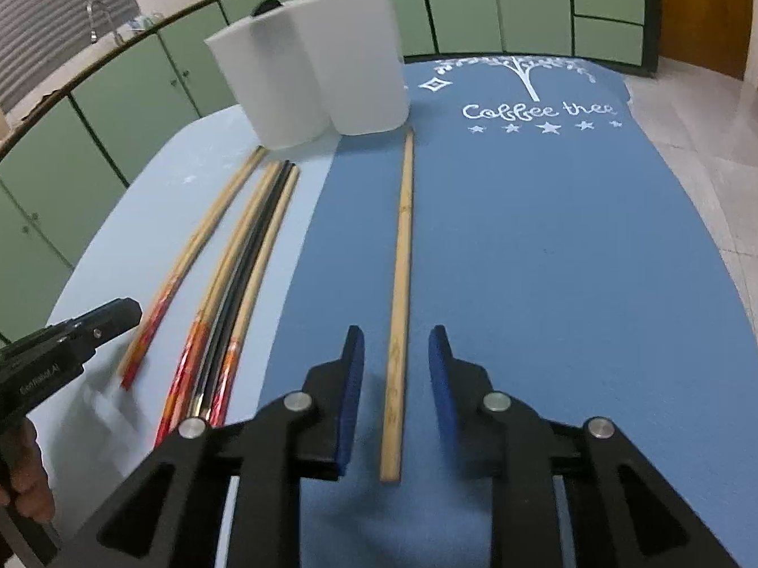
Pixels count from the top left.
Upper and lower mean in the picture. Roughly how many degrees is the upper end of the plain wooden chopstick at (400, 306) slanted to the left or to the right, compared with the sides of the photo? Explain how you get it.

Ends: upper (410, 127); lower (389, 482)
Result: Right by 3°

